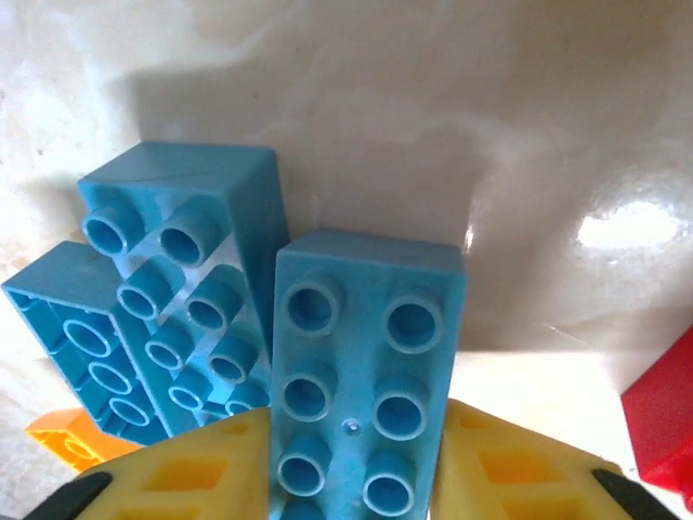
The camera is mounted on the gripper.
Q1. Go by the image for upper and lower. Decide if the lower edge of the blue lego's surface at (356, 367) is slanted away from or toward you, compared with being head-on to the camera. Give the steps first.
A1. Normal (right, down, forward): (-0.22, 0.28, -0.94)
Result: Away

